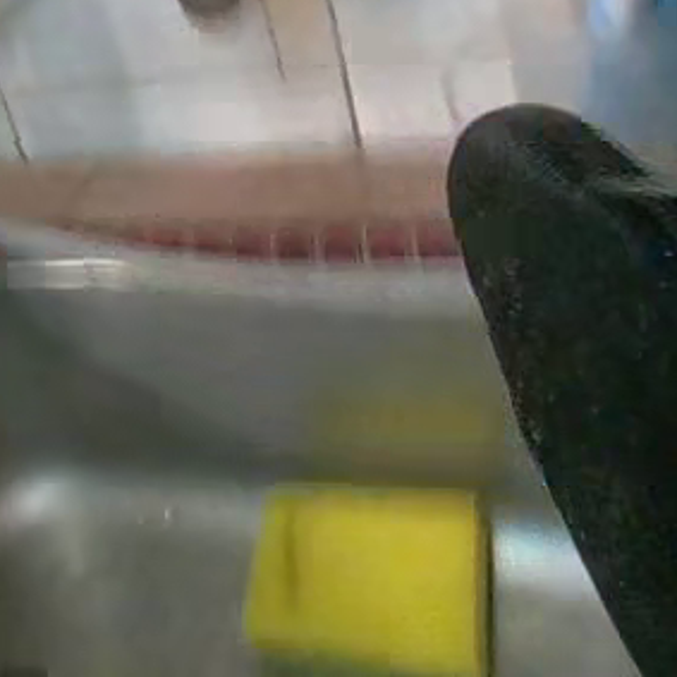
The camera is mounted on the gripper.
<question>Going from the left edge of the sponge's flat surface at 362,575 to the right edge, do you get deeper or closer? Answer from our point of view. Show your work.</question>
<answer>Normal (right, down, forward): (-0.27, -0.56, -0.78)
Result: Closer.</answer>
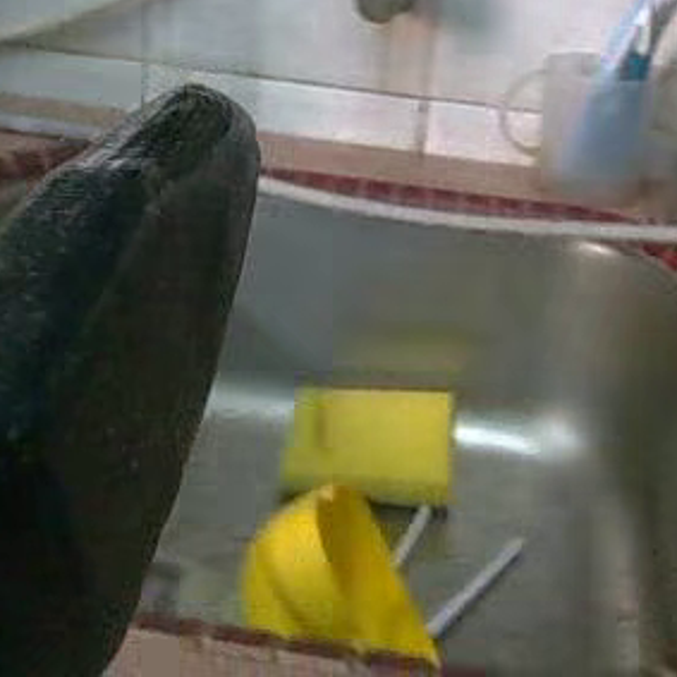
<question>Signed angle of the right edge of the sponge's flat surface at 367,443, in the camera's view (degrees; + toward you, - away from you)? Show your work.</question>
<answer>Normal (right, down, forward): (-0.07, -0.71, -0.70)
Result: 4</answer>
